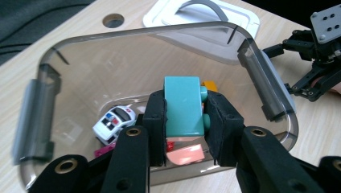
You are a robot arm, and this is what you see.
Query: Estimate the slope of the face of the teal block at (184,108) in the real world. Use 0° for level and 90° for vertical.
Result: 6°
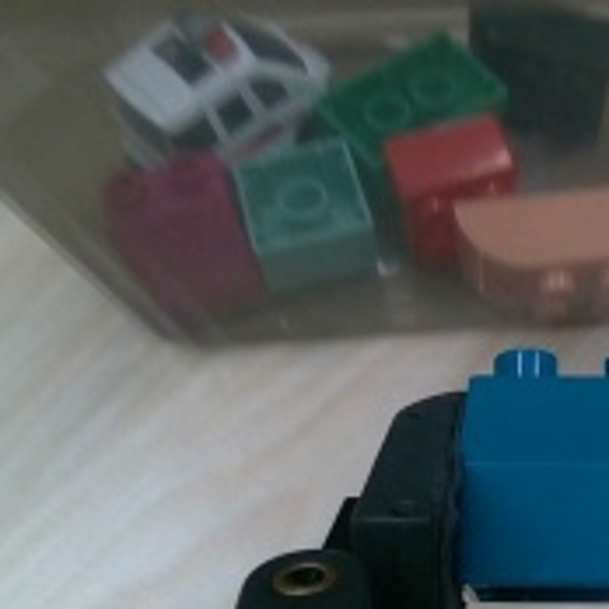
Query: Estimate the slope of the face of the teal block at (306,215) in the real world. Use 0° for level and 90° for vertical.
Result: 85°
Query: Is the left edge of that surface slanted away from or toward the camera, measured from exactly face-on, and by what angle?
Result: 3° away
